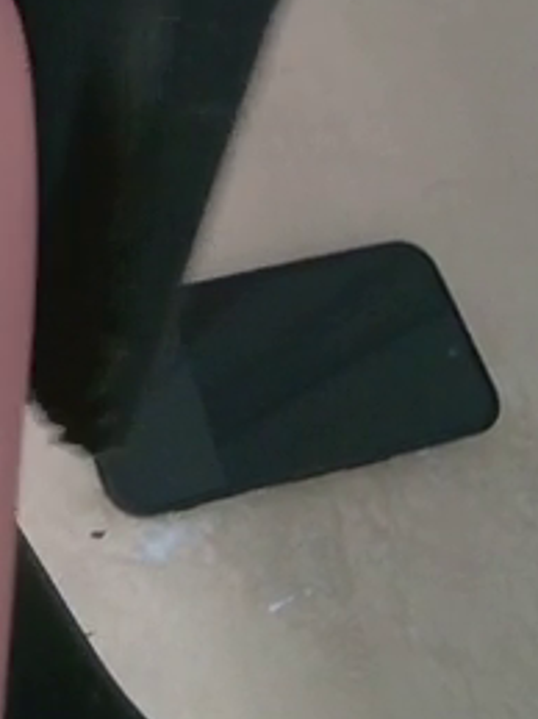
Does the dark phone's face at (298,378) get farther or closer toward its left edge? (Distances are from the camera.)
Closer
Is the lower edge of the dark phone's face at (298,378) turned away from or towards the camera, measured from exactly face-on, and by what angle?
Towards by 15 deg
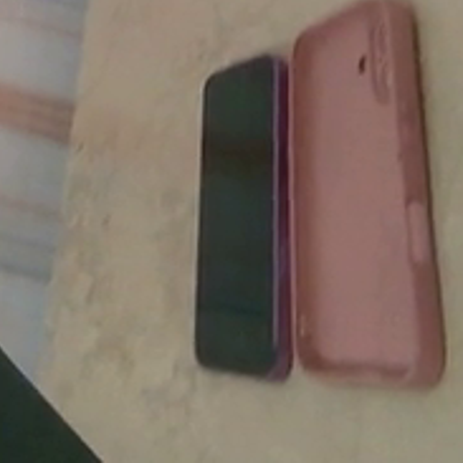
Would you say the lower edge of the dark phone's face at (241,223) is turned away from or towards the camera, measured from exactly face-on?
Towards
